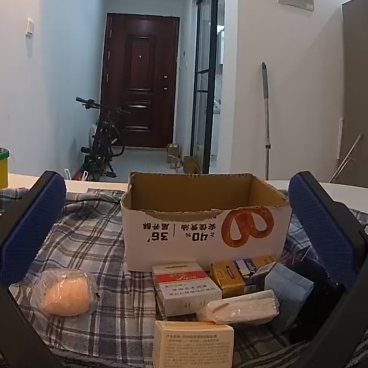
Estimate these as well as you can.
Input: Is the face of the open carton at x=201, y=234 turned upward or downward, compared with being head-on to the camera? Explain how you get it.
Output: Normal (right, down, forward): [0.13, 0.30, -0.95]
Result: downward
